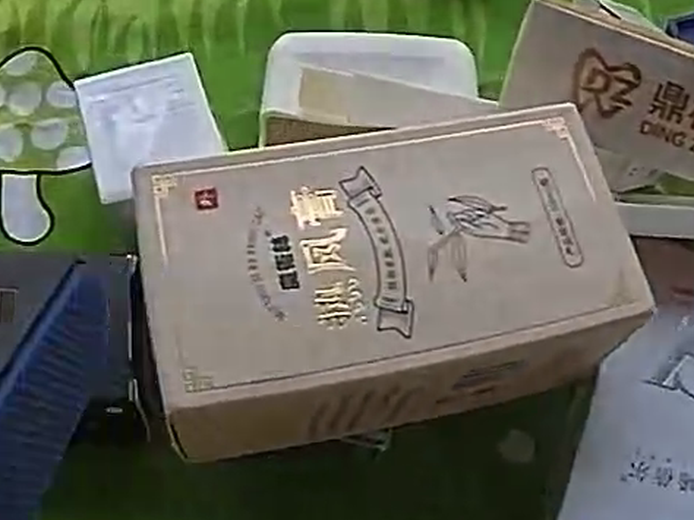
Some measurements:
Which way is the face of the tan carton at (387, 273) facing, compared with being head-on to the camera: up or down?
Up.
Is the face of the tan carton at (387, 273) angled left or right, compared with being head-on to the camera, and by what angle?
8 degrees right.
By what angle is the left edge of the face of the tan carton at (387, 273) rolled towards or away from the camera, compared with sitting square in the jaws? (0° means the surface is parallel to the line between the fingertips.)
7 degrees towards the camera.
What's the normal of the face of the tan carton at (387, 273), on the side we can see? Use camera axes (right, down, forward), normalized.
x=0.10, y=-0.40, z=-0.91
